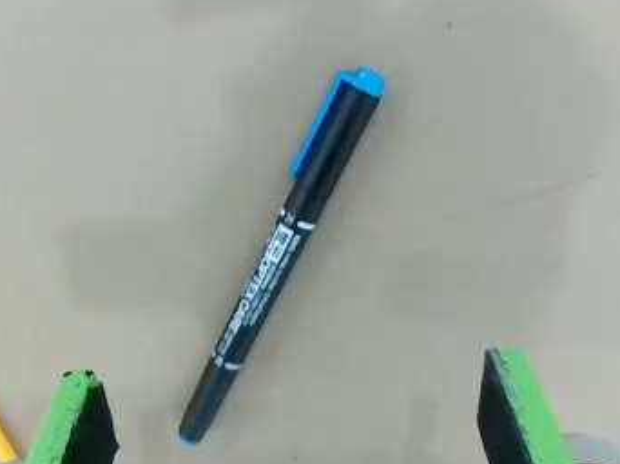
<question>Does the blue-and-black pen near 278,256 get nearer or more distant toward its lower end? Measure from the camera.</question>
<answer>More distant</answer>
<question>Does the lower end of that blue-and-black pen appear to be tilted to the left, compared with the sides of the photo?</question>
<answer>Yes</answer>
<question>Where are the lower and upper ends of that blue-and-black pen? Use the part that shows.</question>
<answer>186,442 and 369,69</answer>
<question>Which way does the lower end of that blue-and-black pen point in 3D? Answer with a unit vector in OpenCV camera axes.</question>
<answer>x=-0.43, y=0.86, z=0.29</answer>
